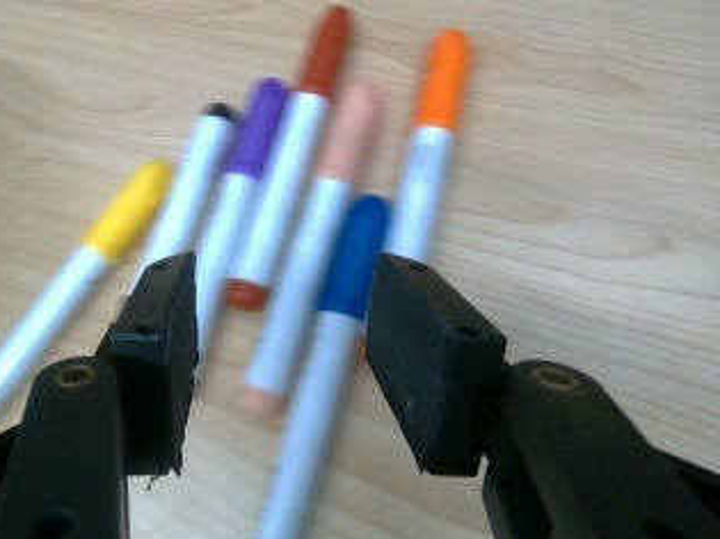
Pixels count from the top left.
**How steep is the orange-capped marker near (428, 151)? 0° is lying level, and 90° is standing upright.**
1°

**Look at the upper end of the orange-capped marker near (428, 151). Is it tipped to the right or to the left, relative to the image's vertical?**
right

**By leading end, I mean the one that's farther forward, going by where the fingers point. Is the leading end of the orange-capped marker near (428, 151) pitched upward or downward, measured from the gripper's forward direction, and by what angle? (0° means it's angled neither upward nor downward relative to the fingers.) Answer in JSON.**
{"direction": "up", "degrees": 59}

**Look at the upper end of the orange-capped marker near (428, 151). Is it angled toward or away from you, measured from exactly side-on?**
away

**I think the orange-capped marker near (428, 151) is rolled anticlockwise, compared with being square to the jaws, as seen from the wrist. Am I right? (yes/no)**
no

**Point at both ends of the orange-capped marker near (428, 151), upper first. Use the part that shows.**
(454, 30) and (405, 258)

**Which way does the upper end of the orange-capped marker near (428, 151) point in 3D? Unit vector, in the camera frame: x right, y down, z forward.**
[0.22, -0.93, 0.28]

